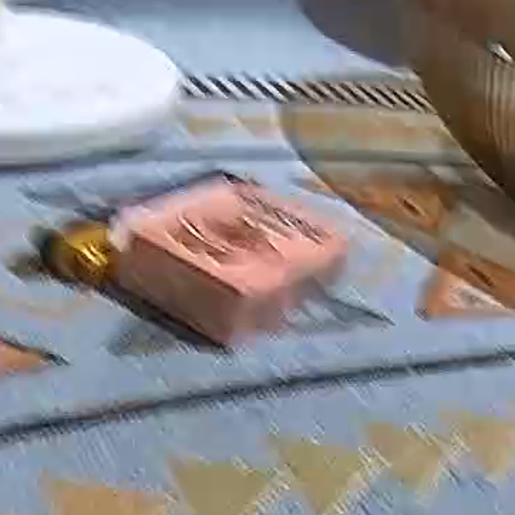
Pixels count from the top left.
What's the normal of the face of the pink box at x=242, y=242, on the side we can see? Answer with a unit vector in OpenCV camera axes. (0.23, -0.84, -0.49)
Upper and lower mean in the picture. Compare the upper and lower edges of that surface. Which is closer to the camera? The lower edge
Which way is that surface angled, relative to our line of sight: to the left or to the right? To the right
